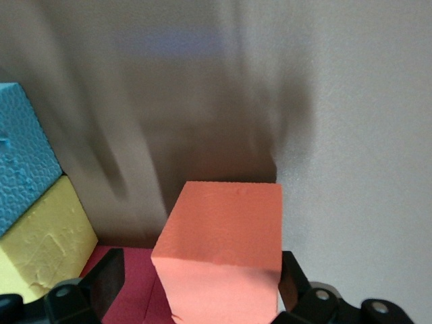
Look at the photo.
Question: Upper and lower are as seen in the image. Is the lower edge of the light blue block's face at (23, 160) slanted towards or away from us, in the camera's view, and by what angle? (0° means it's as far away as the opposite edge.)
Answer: 4° towards.

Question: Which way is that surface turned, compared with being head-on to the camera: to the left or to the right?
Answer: Right.

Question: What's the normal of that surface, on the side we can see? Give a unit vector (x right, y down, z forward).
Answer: x=0.99, y=-0.04, z=-0.13

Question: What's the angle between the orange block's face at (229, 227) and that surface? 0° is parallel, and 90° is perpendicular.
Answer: 88°.

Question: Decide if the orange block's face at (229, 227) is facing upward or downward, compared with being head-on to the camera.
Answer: Up.

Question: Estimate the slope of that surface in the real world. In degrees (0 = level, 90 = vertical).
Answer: 86°.

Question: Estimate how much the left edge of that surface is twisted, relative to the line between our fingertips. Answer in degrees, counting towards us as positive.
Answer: -3

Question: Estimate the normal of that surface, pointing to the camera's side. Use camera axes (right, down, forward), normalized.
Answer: x=-0.08, y=-0.80, z=-0.59

